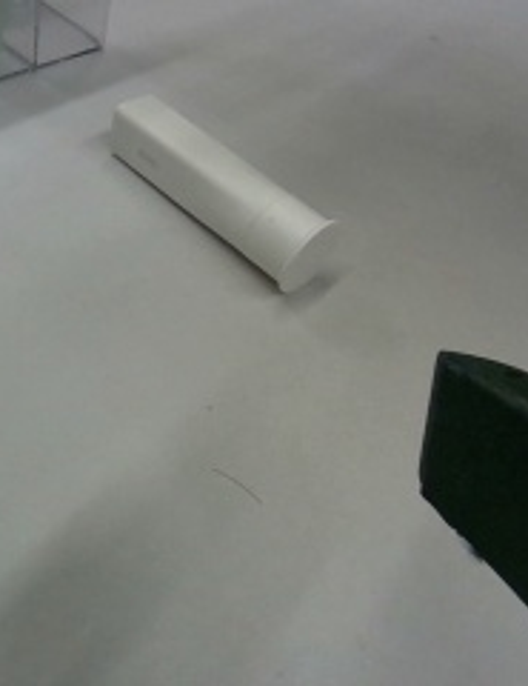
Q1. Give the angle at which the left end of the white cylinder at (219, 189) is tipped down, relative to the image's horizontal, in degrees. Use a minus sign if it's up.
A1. -37

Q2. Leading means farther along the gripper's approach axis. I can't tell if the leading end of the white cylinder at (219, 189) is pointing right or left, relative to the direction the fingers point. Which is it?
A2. Left.

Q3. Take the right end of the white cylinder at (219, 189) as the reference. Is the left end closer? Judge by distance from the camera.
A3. No.

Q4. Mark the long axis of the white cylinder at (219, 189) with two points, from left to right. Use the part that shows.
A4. (114, 111) and (321, 266)

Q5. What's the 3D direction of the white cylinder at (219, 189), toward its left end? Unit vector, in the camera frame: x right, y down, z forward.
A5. x=-0.71, y=-0.63, z=0.31

